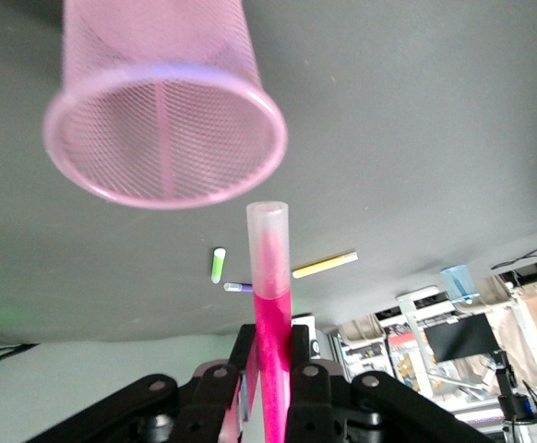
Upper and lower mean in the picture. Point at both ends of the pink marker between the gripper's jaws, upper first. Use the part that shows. 266,202 and 279,442
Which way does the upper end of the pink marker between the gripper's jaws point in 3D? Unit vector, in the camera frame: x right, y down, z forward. x=-0.05, y=-0.98, z=-0.21
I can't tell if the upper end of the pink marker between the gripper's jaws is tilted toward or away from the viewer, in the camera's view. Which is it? Toward the viewer
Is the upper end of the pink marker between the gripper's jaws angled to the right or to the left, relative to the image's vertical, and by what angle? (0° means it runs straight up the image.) 3 deg to the left
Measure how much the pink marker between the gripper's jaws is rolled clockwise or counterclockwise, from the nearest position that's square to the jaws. 1 deg counterclockwise
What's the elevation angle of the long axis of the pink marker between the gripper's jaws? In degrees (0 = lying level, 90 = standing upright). 53 deg
